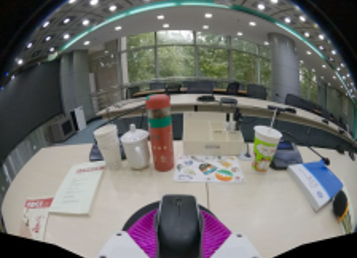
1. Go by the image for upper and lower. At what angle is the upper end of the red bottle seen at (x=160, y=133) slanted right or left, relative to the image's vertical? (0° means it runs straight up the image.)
5° left
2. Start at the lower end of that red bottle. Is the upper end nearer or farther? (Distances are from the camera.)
Nearer
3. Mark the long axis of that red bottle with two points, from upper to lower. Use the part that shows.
(x=157, y=95) and (x=164, y=171)
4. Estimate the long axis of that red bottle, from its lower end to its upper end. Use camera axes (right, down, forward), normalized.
[-0.04, -0.96, -0.29]
